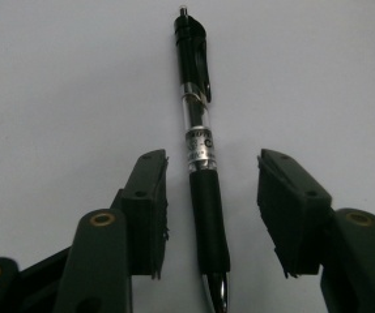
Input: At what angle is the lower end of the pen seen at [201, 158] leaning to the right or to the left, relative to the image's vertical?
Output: Right by 6°.
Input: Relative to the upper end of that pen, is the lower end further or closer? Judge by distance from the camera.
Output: Closer.
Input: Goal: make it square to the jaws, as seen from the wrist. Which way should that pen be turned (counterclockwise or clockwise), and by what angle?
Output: Turn it CW by 5°.
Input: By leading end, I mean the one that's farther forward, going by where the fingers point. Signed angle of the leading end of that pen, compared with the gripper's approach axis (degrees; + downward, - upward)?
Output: -52
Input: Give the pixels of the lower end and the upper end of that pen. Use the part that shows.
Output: [217, 312] and [186, 6]
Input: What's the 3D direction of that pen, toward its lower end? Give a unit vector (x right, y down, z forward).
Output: (0.08, 0.93, -0.35)
